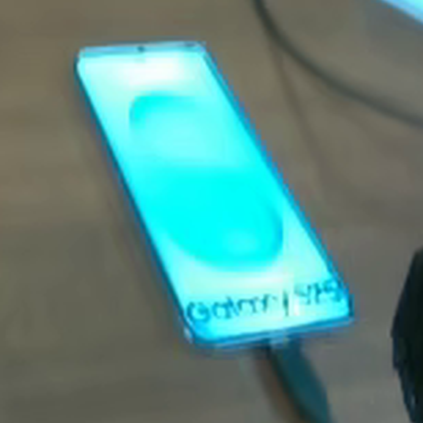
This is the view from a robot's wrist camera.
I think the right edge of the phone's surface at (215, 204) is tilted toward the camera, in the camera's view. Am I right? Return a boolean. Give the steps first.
Normal (right, down, forward): x=0.30, y=-0.60, z=-0.74
Result: false
